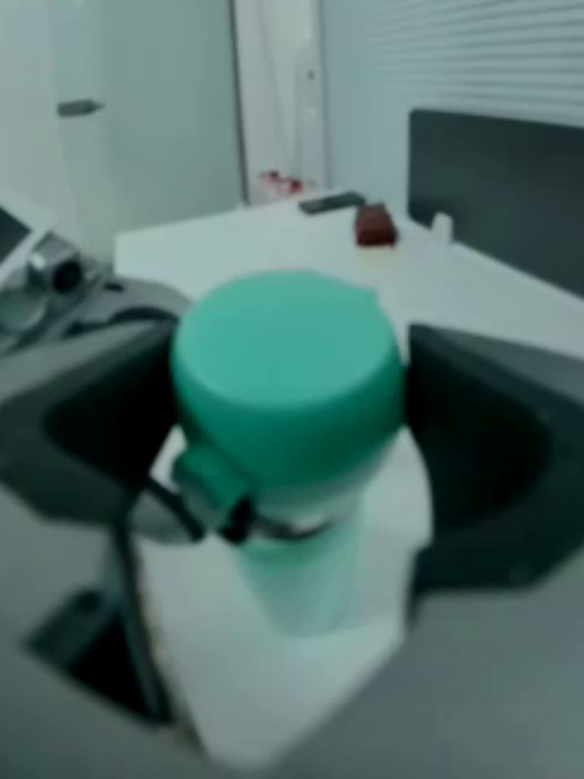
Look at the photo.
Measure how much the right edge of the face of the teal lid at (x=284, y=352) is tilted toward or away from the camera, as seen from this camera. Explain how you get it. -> Normal (right, down, forward): [0.01, -0.44, -0.90]
Result: Toward the camera by 1°
